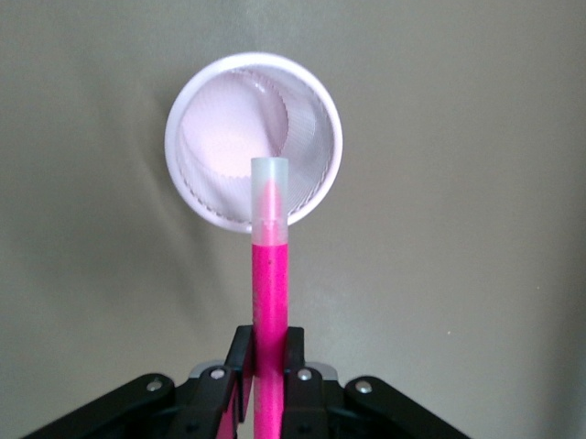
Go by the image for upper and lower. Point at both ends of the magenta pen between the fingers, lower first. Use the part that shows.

<269, 438> and <269, 157>

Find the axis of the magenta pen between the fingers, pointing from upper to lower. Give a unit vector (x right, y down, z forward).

[-0.01, 1.00, 0.06]

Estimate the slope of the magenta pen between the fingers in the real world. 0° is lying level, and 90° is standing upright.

18 deg

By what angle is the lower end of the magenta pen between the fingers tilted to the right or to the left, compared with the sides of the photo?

0 deg

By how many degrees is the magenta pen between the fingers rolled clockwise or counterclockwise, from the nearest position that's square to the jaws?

CW by 1 deg

